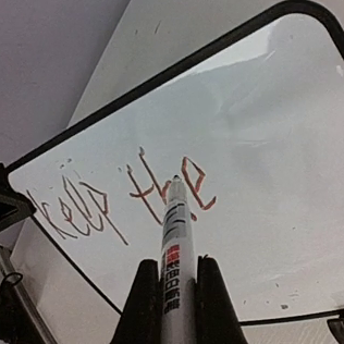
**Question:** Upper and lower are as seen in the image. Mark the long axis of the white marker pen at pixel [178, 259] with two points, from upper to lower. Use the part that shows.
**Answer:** [177, 175] and [178, 343]

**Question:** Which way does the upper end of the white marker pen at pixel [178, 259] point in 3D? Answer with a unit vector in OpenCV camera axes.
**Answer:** x=0.02, y=-0.24, z=0.97

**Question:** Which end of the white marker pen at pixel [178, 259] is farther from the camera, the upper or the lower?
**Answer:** the upper end

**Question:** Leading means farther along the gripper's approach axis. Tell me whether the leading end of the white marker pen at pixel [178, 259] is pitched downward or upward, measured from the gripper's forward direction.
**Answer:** downward

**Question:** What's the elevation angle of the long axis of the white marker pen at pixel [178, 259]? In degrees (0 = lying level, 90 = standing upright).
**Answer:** 35 degrees

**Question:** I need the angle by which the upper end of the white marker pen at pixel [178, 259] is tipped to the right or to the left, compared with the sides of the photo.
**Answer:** 0 degrees

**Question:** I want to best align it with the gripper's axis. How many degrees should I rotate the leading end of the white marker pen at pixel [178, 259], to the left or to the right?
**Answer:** turn it 1 degree to the right

